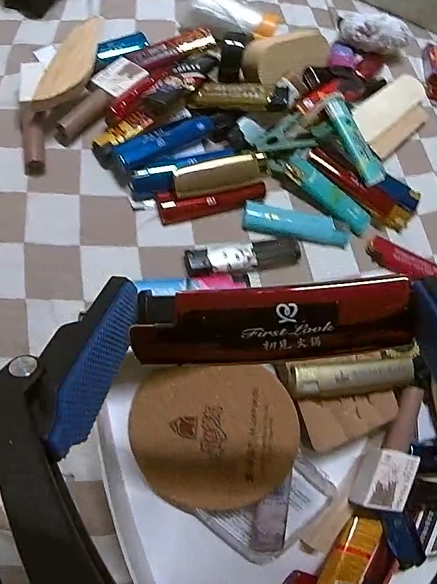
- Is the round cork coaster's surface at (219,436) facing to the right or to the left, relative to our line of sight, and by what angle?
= left by 7 degrees
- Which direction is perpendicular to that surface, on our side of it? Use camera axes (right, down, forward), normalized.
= x=-0.11, y=-0.26, z=-0.96
